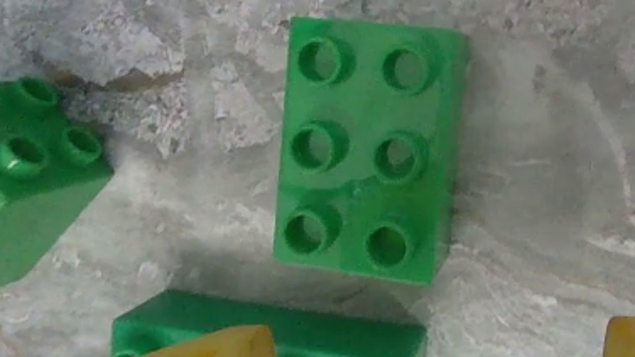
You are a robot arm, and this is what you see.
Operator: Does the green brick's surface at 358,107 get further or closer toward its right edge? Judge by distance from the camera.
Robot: Closer
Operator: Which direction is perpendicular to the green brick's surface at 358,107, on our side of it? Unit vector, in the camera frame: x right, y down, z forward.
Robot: x=-0.37, y=0.17, z=-0.92
